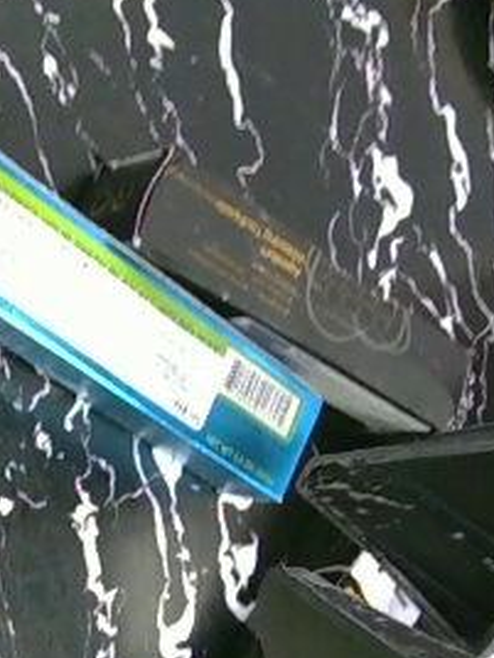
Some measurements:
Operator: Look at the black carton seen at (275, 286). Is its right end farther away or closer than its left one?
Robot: farther away
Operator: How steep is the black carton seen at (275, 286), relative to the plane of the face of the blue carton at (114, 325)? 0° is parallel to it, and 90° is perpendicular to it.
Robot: 1°
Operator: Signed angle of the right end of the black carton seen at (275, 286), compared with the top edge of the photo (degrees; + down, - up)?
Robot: 37
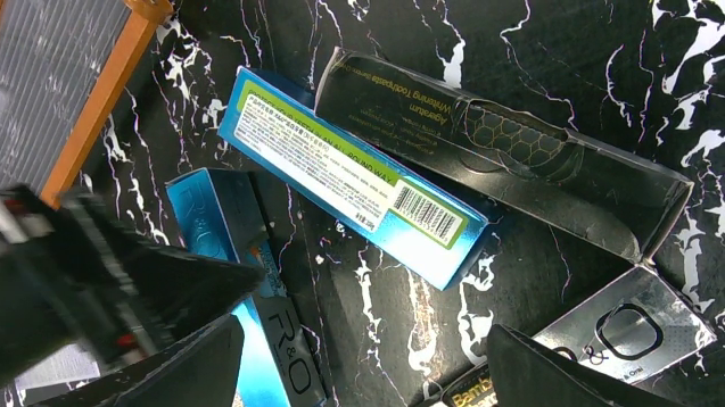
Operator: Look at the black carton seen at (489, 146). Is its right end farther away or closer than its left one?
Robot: closer
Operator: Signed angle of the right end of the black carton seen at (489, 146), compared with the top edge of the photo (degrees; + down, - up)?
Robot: 24
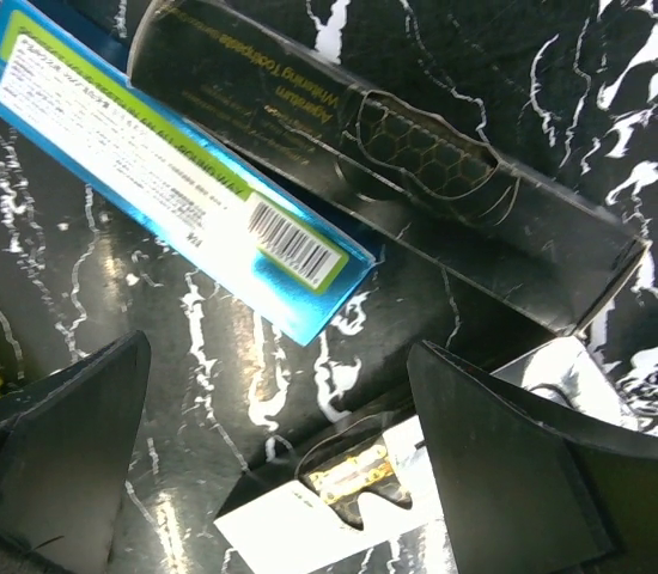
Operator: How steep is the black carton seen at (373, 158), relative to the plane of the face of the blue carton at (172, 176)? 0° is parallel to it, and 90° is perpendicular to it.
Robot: 1°
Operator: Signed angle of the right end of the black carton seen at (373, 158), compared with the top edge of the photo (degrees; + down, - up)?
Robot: 29
